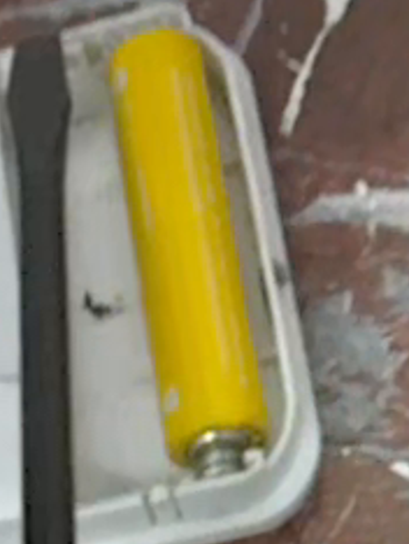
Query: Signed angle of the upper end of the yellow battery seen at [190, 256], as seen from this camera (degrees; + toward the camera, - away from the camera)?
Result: -24
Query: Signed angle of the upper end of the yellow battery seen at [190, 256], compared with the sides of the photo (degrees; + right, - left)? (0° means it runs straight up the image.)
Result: -8
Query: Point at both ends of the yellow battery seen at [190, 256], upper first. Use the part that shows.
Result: [159, 26] and [219, 475]
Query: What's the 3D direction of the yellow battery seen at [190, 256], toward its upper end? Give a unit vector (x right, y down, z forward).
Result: [-0.14, -0.91, 0.39]
